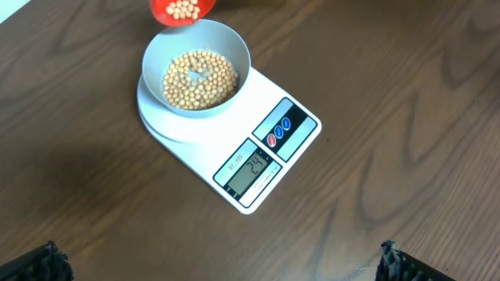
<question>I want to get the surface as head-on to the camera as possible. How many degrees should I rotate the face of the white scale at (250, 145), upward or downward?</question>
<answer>turn it 16 deg down</answer>
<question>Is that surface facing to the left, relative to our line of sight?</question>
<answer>no</answer>
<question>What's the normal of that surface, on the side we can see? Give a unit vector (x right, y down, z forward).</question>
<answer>[0.16, -0.29, -0.94]</answer>
